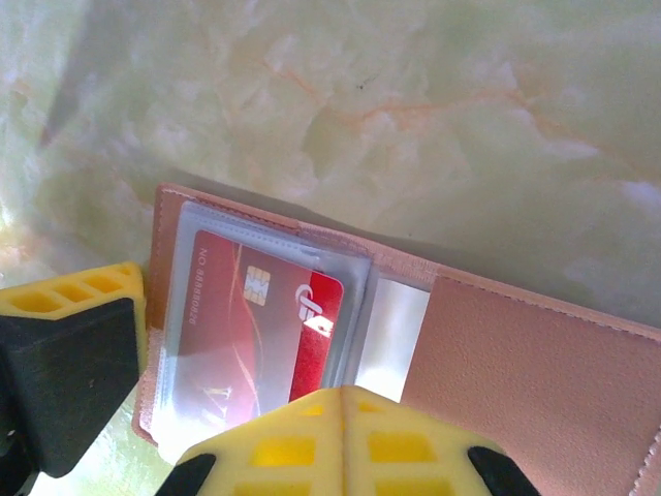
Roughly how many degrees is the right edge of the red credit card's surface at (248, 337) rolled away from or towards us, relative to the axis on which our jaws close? 26 deg towards us
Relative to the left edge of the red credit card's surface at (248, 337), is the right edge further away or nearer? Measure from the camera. nearer
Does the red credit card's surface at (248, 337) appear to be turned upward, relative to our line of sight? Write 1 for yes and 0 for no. 0
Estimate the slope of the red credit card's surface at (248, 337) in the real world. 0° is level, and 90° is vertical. 1 deg
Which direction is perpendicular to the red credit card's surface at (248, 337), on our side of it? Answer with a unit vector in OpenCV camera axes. x=-0.45, y=0.10, z=-0.89
